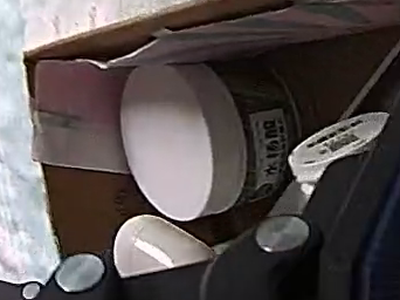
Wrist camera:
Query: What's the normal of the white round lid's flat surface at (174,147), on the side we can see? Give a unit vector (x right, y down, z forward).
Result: [-0.76, 0.19, -0.62]
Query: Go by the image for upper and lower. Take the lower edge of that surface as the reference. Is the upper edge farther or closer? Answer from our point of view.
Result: closer
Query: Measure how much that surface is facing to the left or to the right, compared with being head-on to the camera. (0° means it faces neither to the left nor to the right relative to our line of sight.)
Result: left by 53°
